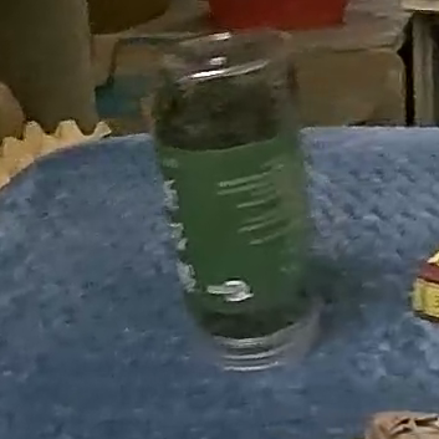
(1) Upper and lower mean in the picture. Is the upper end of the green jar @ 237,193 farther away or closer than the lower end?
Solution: Closer.
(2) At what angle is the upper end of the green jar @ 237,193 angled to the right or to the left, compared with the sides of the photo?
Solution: Left by 9°.
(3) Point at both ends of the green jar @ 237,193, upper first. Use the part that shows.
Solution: 214,33 and 265,353
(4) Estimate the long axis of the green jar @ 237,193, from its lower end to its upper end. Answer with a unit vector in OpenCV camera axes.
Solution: x=-0.17, y=-0.89, z=-0.42
